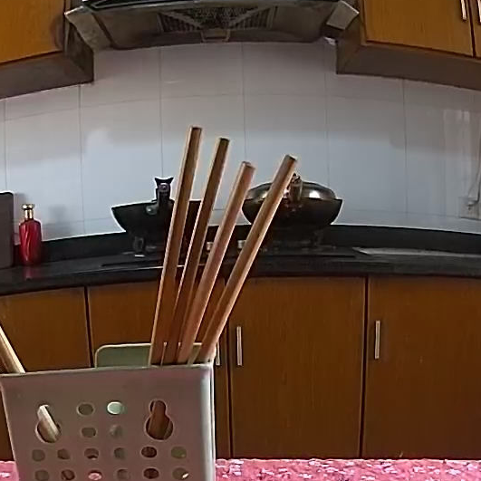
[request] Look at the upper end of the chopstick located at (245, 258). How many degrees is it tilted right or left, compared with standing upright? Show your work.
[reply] Ends: upper (294, 157); lower (199, 362)
Axis, lower to upper (right, down, forward): x=0.40, y=-0.91, z=-0.13
Up: x=-0.02, y=-1.00, z=-0.01
Result: 25° right
